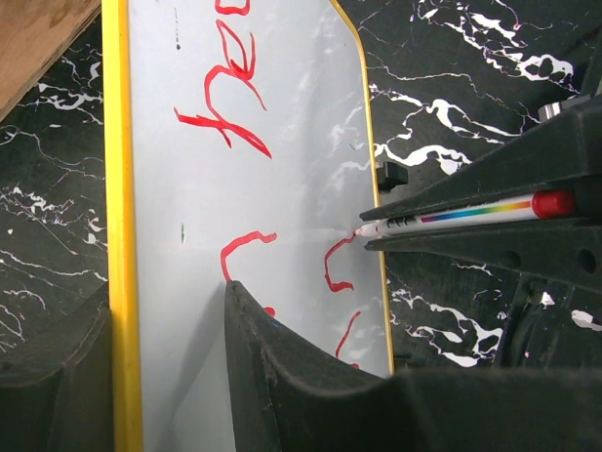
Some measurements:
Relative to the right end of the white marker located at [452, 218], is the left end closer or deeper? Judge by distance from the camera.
deeper
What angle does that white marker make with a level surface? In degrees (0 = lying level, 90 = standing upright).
75 degrees
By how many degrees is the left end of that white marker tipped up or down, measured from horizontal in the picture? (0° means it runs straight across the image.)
8 degrees down
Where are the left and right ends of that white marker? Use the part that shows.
[355, 231] and [575, 202]
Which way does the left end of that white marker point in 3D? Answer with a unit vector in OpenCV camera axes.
[-0.45, 0.09, 0.89]
